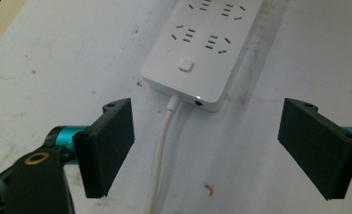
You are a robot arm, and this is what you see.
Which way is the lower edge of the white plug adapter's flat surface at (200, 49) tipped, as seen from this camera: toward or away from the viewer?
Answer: toward
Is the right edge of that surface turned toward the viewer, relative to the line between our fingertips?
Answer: yep
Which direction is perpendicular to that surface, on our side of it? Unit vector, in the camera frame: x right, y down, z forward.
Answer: (-0.20, -0.31, -0.93)
